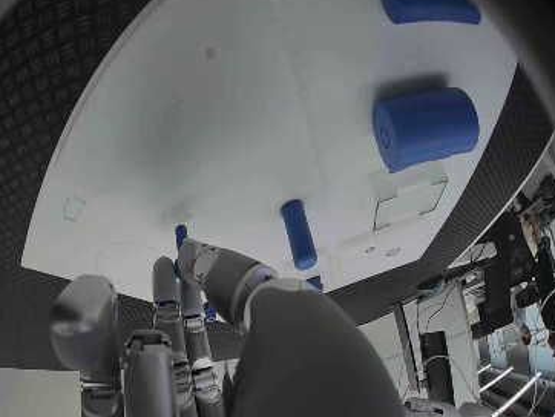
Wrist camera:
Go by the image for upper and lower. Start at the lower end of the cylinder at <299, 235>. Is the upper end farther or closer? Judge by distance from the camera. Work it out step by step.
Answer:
Ends: upper <289, 201>; lower <308, 268>
Axis, lower to upper (right, down, forward): [-0.27, -0.78, 0.57]
Result: Farther
